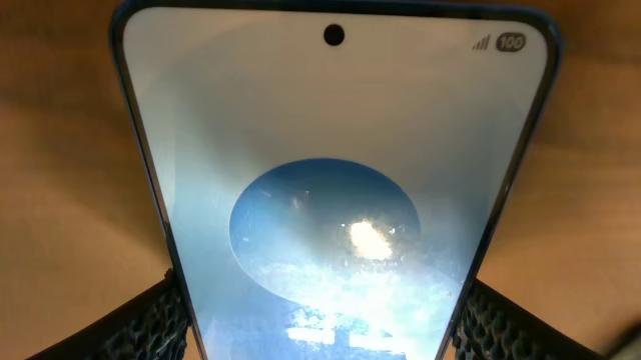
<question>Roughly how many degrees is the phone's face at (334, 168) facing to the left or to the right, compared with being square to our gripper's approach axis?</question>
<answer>1° left.</answer>
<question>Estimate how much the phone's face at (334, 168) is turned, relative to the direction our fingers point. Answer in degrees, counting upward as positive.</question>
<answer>-2</answer>
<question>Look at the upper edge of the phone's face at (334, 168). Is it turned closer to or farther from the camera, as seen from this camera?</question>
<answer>Closer.</answer>
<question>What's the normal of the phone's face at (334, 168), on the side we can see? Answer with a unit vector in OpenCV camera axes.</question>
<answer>x=-0.02, y=0.47, z=-0.88</answer>
